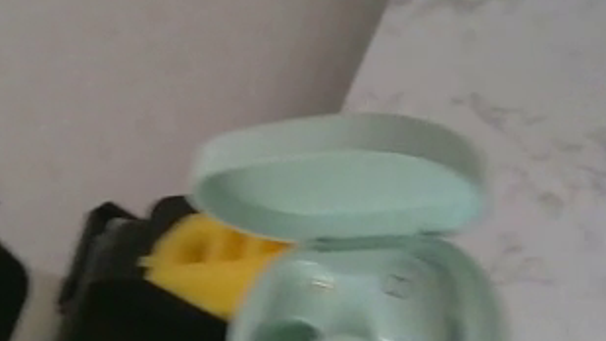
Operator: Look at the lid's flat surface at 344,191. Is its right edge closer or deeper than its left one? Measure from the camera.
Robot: closer
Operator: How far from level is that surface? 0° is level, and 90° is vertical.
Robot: 88°
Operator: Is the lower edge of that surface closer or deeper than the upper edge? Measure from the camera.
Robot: deeper
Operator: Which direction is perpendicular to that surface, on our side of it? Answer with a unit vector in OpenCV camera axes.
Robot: (-0.15, 0.89, -0.43)
